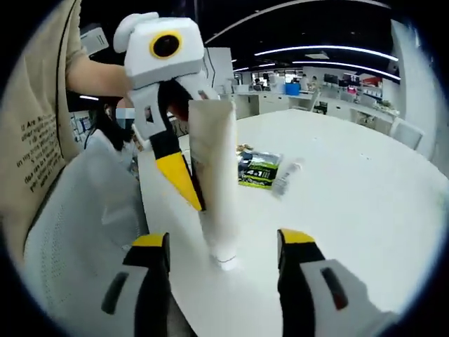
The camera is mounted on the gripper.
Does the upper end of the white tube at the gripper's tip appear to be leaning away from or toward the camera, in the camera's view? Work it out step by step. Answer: Ends: upper x=208, y=99; lower x=225, y=269
Axis, lower to upper (right, down, forward): [-0.06, -0.92, -0.38]
Result: toward
